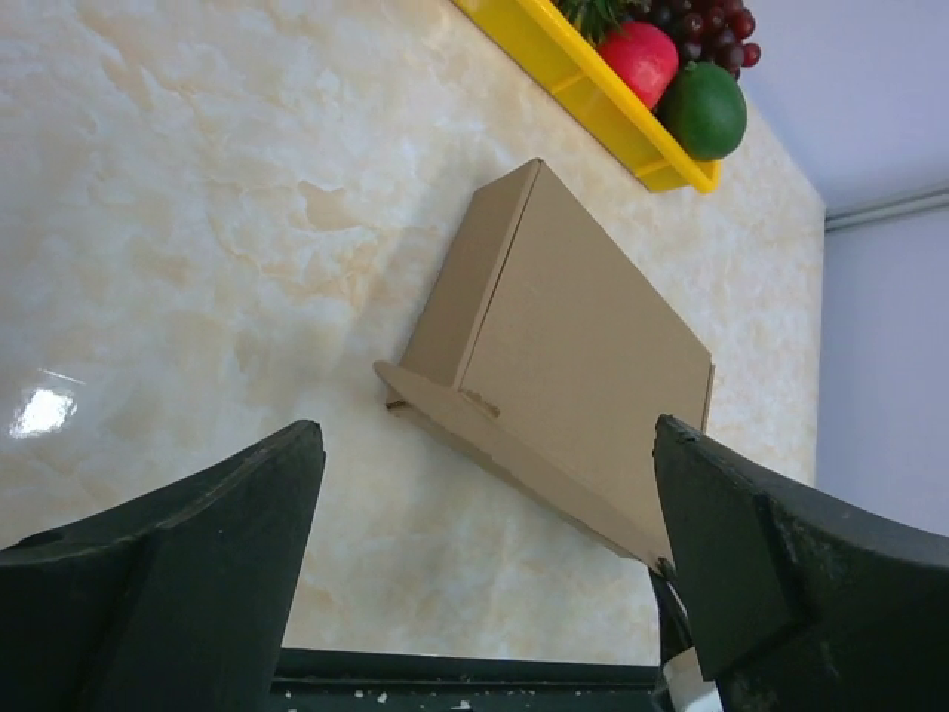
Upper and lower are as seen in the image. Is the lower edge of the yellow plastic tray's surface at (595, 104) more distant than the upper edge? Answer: yes
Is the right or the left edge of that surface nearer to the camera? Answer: right
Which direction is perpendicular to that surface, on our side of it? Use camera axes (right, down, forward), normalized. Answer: [-0.35, 0.93, -0.14]
